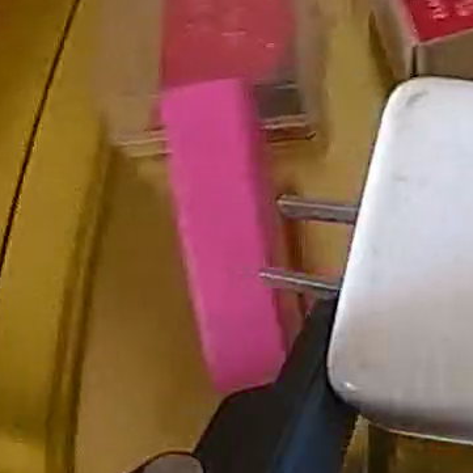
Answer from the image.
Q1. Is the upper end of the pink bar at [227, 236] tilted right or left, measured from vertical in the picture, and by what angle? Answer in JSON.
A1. {"direction": "left", "degrees": 7}

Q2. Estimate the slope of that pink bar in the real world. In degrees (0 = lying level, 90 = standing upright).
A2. 3°.

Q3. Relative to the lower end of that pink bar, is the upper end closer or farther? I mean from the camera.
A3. Farther.

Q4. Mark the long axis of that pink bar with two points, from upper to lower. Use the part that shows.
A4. [211, 80] and [251, 390]

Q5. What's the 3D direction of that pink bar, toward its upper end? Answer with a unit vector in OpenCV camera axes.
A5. x=-0.12, y=-0.95, z=0.28

